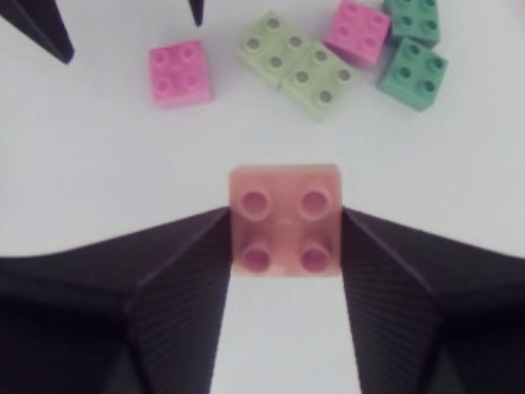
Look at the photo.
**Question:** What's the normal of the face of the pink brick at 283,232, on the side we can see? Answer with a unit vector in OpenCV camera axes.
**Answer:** [-0.01, 0.12, -0.99]

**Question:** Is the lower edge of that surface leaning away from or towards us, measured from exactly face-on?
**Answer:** away

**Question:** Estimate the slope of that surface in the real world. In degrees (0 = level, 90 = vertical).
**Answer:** 7 degrees

